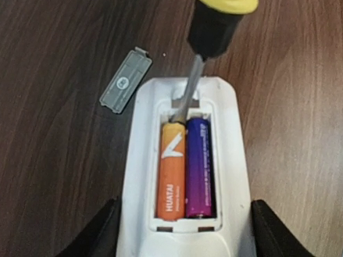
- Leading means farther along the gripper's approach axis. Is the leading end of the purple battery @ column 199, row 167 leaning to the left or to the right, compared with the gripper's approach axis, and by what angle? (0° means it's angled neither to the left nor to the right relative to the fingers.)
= right by 1°
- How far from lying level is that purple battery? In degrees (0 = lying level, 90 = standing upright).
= 26°
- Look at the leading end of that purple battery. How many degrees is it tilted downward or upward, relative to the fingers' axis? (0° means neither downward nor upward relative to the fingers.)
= up by 21°
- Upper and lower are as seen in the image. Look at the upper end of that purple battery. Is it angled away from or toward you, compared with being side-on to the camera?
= away
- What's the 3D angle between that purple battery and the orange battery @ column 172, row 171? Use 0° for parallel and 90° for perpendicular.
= 2°
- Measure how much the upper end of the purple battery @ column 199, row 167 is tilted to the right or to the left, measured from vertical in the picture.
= 0°
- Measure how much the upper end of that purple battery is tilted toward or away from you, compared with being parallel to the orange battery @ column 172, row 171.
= toward by 1°
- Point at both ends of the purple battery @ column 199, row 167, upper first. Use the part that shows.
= column 198, row 118 and column 199, row 217
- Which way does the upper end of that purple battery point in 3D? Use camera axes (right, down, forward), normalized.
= [0.05, -0.83, 0.55]
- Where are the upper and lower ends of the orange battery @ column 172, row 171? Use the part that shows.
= column 173, row 123 and column 170, row 220
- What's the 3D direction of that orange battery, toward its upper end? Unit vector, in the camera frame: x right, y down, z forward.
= [0.04, -0.82, 0.57]
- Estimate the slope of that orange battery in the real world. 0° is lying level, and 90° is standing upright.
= 27°
